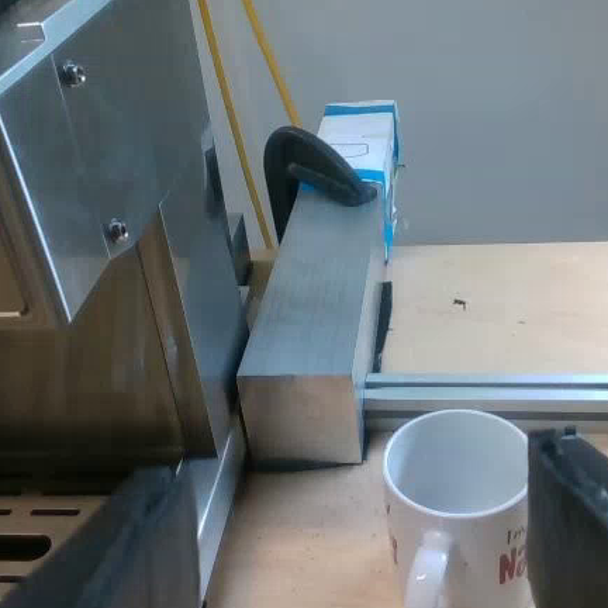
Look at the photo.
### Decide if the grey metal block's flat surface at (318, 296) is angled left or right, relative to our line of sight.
left

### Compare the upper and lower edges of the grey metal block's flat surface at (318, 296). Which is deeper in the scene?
the upper edge

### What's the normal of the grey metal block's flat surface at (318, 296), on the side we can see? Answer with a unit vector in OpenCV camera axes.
[-0.10, -0.84, -0.53]

